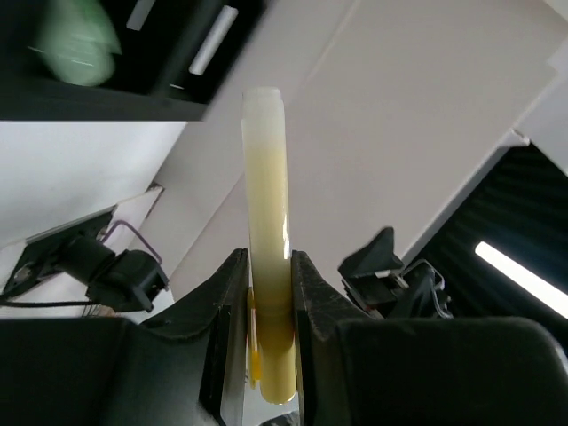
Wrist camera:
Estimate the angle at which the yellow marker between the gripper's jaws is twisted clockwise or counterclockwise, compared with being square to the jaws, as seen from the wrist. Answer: CCW by 2°.
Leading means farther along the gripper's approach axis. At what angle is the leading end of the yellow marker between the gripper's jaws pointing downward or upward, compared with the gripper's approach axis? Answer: Up by 51°.
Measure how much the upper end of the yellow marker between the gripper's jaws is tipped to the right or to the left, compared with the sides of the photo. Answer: Left by 3°.
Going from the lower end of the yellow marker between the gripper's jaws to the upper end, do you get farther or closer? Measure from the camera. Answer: Closer.
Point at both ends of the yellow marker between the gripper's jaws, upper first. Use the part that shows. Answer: 263,88 and 278,403
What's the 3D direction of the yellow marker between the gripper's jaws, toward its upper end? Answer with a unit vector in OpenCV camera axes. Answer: x=-0.04, y=-0.98, z=-0.19
